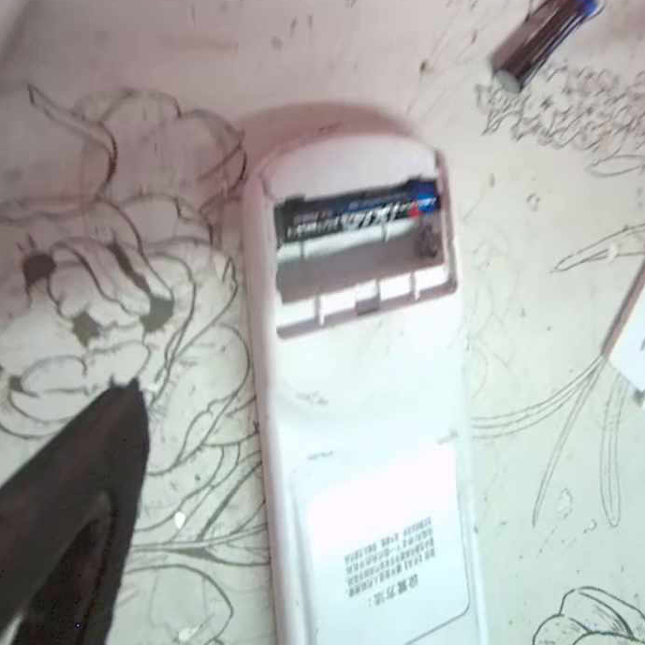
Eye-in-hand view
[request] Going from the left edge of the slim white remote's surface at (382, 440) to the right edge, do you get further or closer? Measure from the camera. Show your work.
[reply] Normal (right, down, forward): (0.30, 0.26, -0.92)
Result: Further.
